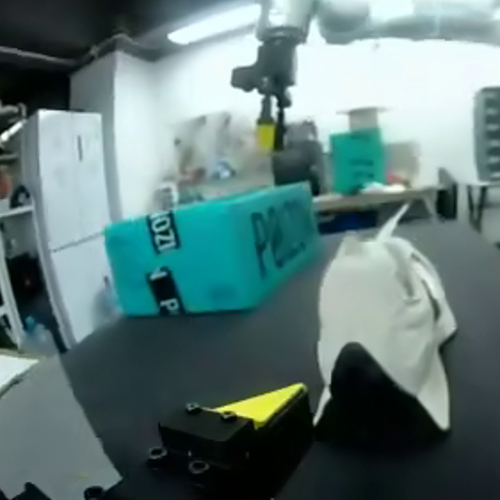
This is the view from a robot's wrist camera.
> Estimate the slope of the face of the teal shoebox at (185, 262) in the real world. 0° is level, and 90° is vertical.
89 deg
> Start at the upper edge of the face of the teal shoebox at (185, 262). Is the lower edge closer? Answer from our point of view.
No
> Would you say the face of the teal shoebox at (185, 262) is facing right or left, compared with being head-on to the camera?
Left
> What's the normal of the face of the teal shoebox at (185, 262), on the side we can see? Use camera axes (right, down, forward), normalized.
(-0.40, 0.25, -0.88)
